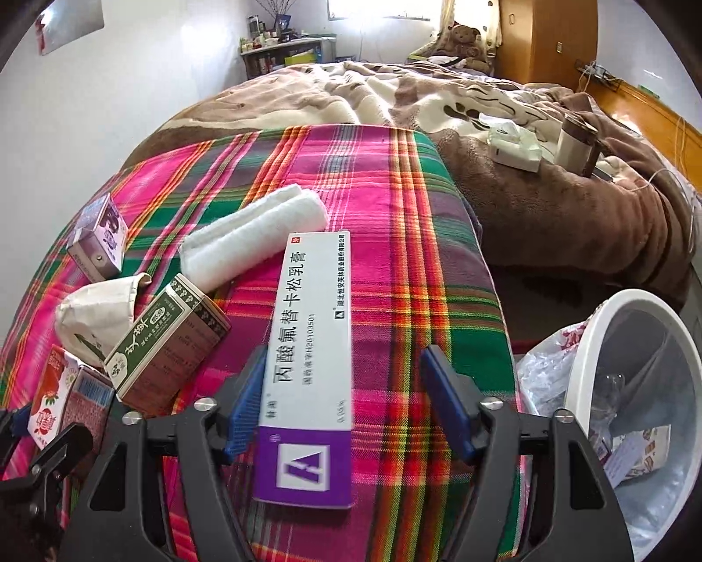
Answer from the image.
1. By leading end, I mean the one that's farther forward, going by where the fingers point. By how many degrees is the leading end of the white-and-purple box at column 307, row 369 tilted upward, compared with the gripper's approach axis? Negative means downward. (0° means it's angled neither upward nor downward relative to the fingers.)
34
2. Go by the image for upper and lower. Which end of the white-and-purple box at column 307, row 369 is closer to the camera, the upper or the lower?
The lower end
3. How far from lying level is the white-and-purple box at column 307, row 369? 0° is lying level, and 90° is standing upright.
3°
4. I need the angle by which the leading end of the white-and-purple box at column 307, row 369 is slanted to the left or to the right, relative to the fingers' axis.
1° to the left
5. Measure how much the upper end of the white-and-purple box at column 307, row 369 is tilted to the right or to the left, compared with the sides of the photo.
3° to the right
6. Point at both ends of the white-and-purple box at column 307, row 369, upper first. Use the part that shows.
column 317, row 228 and column 304, row 507
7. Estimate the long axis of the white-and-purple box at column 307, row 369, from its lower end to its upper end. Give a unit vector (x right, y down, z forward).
(-0.04, -0.75, 0.66)
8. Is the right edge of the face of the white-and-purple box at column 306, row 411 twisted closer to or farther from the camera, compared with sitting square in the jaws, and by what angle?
4° closer to the camera
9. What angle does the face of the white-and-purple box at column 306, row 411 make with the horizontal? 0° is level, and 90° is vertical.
4°
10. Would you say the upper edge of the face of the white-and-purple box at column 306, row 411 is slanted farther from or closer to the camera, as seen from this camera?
Farther from the camera
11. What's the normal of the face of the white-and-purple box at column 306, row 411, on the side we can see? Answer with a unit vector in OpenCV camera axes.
(-0.05, -0.67, -0.74)
